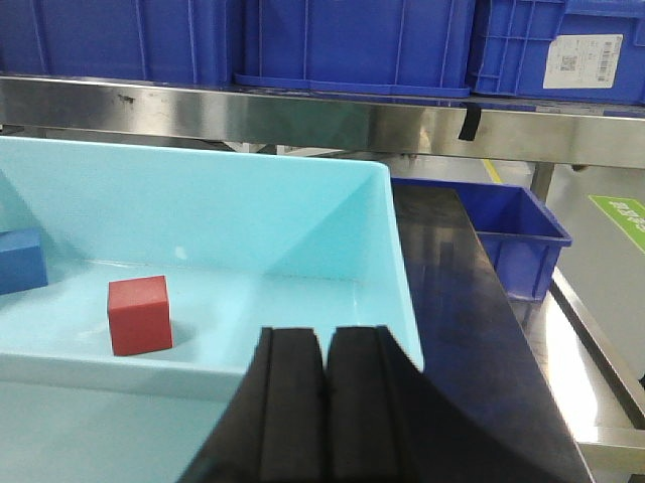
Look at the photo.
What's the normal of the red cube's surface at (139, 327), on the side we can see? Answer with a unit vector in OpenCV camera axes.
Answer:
[0.39, 0.43, -0.81]
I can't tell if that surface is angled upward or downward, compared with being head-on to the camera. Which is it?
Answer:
down
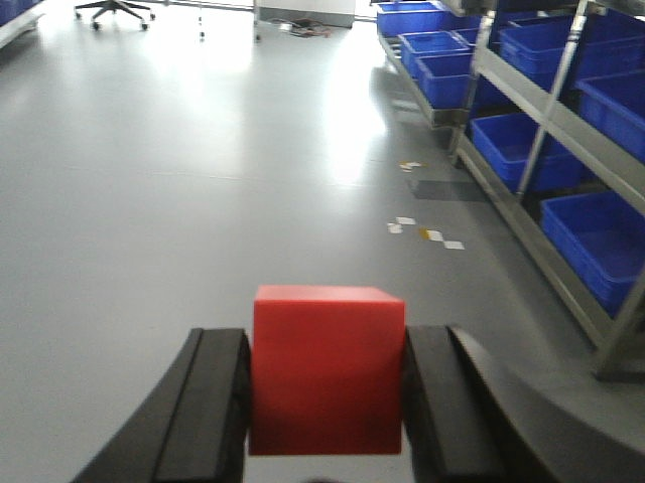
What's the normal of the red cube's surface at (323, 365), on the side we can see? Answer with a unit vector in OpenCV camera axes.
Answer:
[0.09, 0.17, -0.98]
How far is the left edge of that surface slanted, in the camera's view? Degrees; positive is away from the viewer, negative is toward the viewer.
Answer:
-6
